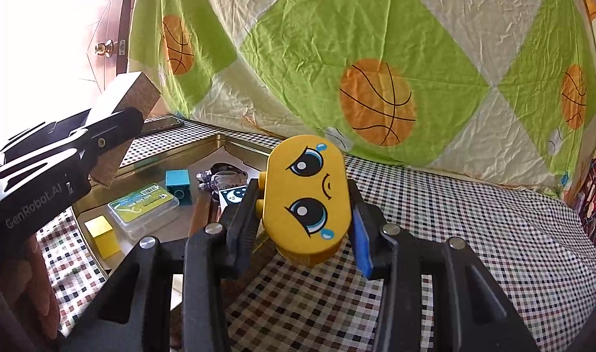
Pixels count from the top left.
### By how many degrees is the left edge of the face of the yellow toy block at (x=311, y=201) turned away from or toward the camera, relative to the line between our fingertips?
2 deg away from the camera

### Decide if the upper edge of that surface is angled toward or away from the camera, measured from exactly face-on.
away from the camera

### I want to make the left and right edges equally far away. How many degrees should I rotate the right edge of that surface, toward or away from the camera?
0 deg

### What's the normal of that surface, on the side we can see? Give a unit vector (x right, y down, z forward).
x=-0.05, y=-0.51, z=-0.86

